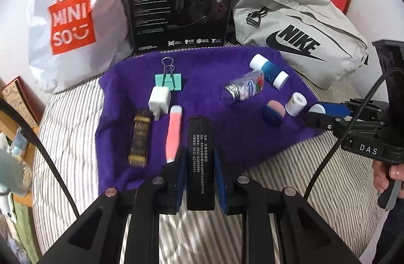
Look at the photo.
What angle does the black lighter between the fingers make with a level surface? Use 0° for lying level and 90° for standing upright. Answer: 6 degrees
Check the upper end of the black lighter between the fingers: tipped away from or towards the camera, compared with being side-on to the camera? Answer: Away
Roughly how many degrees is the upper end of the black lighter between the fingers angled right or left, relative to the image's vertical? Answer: Left by 1 degree
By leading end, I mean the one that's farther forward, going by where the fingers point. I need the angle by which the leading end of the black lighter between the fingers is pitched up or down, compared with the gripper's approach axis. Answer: Up by 44 degrees
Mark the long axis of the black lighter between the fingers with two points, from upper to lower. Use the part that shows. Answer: (199, 115) and (201, 211)
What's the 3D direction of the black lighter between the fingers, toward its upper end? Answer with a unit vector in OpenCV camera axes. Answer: x=-0.03, y=-0.92, z=0.39
